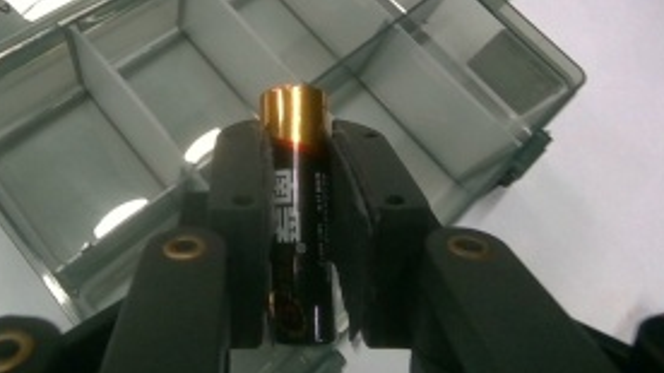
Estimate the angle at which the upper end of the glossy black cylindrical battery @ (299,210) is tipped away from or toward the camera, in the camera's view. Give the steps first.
Ends: upper (298,85); lower (301,343)
Axis, lower to upper (right, down, forward): x=-0.02, y=-0.99, z=0.15
Result: 7° away from the camera
